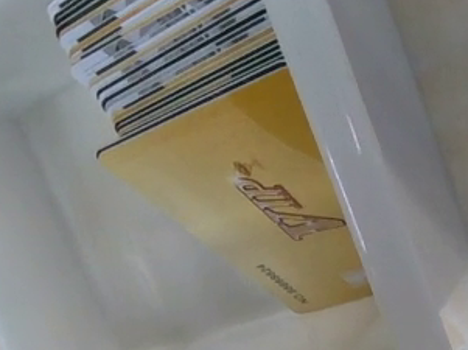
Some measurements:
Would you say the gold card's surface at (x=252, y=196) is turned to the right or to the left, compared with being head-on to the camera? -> left
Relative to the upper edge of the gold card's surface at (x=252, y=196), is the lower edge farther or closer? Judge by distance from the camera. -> farther
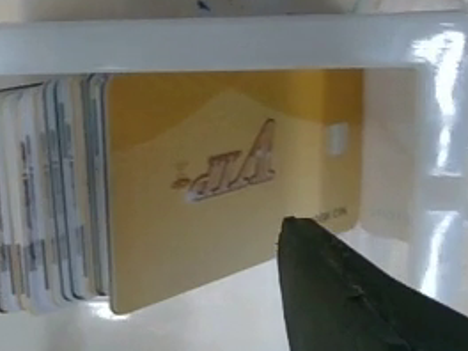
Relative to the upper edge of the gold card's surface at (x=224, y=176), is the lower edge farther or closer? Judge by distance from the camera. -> farther
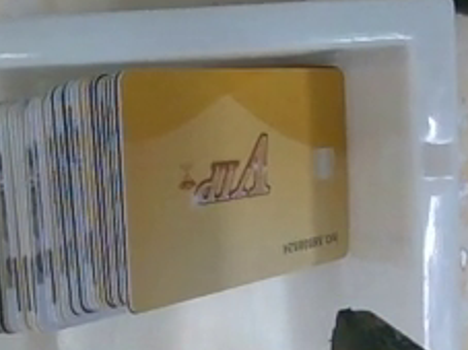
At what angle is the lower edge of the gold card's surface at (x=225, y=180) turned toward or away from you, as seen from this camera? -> away by 3°
